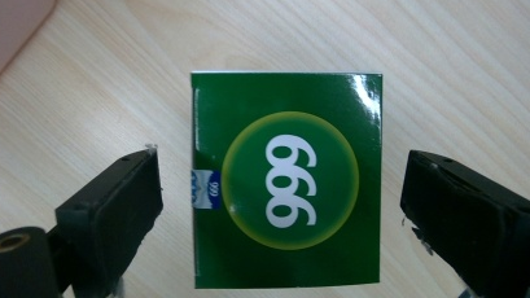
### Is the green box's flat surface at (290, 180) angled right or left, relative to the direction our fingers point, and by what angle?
1 degree right

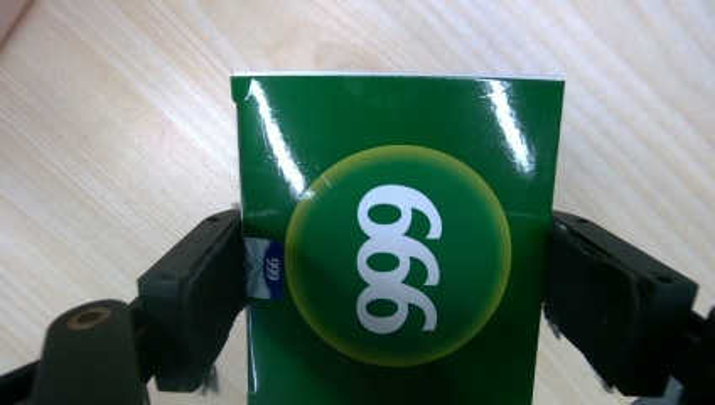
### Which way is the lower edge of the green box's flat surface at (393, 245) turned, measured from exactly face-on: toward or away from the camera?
away

